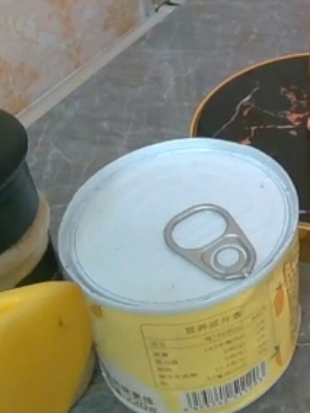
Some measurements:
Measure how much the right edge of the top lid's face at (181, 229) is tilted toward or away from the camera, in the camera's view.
10° toward.

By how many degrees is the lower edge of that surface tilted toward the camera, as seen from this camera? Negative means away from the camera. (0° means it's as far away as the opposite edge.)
41

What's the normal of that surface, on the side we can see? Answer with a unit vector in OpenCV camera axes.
x=-0.16, y=-0.68, z=-0.71

